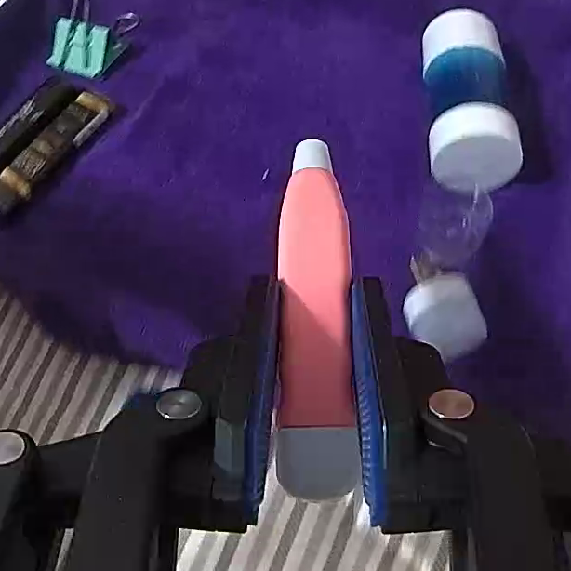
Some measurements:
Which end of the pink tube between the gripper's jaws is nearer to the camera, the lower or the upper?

the lower end

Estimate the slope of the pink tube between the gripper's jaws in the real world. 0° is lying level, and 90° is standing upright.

5°

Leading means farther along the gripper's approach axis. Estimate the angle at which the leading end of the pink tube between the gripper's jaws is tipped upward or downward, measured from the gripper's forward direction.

40° upward

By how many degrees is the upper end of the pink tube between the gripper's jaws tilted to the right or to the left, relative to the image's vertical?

0°

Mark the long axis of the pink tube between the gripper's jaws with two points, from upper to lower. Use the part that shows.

[314, 139] and [315, 499]

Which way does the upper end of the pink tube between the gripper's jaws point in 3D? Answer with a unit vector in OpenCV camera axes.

[0.02, -0.93, 0.37]

